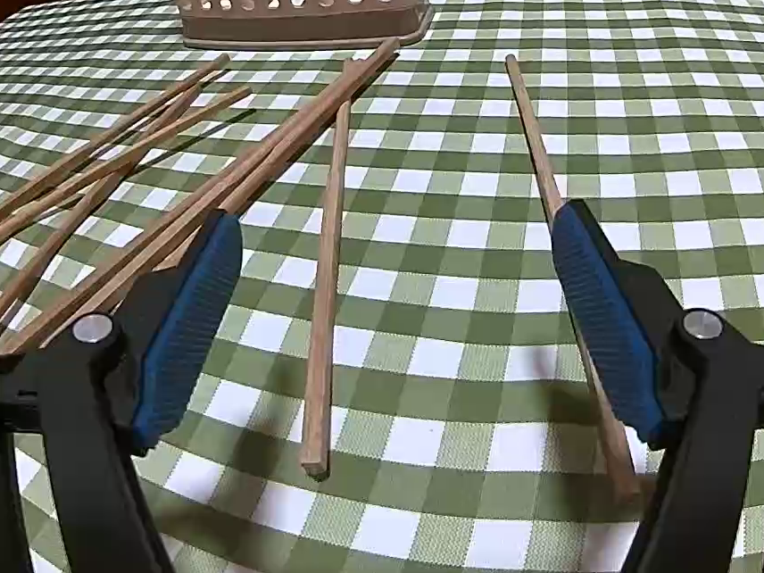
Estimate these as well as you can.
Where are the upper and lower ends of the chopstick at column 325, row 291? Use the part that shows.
column 344, row 100 and column 311, row 478
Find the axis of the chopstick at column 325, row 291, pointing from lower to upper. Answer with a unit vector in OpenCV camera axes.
(-0.01, -0.76, 0.65)
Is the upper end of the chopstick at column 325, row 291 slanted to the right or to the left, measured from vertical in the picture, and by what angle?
5 degrees right.
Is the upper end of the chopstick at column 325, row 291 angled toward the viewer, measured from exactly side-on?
Nope.
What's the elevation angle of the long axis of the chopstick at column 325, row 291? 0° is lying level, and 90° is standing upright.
2 degrees.
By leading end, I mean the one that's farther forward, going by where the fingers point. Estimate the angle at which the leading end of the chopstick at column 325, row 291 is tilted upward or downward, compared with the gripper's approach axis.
13 degrees up.
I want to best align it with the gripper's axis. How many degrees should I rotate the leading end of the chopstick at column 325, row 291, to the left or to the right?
Turn it 1 degree right.
